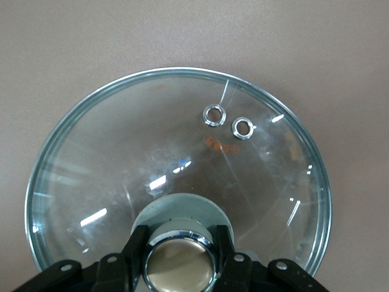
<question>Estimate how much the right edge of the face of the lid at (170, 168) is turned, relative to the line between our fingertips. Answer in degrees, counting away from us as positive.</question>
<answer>2</answer>
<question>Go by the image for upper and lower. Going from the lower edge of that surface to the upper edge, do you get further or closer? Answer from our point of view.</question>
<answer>Closer</answer>
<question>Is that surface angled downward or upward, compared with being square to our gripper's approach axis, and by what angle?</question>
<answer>8° down</answer>
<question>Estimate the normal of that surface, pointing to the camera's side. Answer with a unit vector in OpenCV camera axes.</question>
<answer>x=0.03, y=0.21, z=-0.98</answer>
